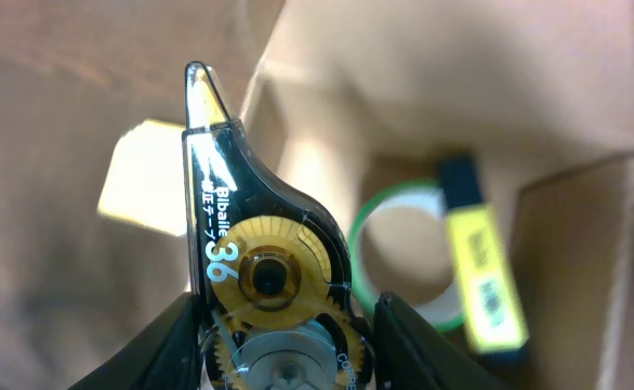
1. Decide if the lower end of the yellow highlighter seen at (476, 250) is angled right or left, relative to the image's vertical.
Right
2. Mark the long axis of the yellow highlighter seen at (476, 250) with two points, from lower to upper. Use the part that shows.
(502, 354) and (453, 158)
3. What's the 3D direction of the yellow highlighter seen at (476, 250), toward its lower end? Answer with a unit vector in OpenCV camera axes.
x=0.16, y=0.97, z=-0.18
